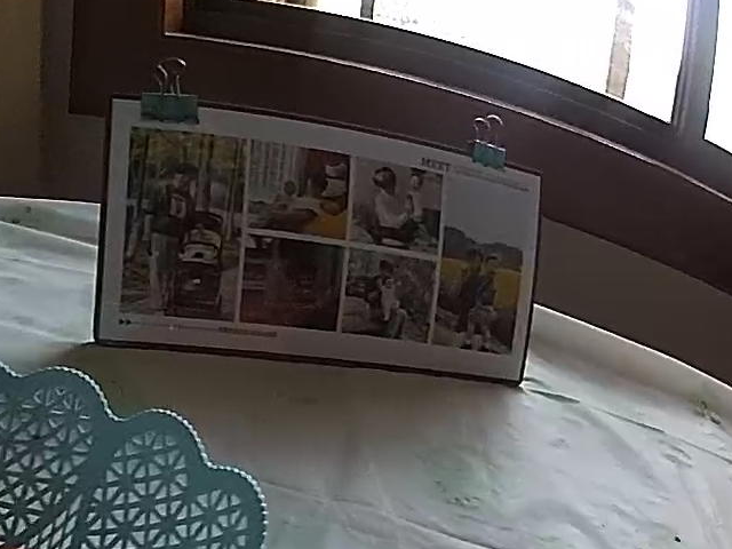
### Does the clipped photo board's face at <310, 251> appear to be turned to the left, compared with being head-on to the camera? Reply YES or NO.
NO

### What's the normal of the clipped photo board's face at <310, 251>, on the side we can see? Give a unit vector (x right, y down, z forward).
[0.41, 0.06, -0.91]

